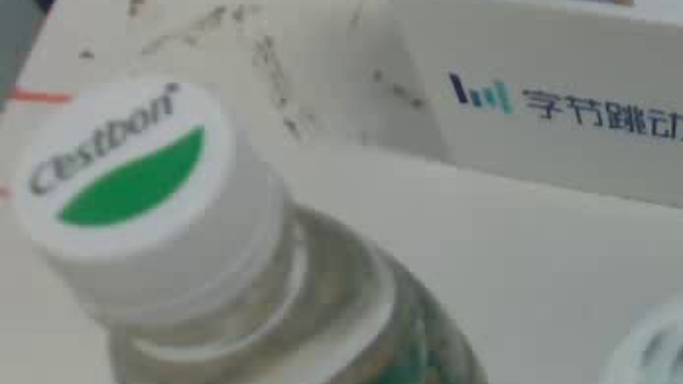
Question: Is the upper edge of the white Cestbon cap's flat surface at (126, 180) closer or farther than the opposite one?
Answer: farther

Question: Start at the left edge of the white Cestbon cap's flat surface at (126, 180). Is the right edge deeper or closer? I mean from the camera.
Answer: closer

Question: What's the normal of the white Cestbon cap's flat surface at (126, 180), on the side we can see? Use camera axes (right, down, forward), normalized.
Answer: [-0.26, -0.60, -0.75]

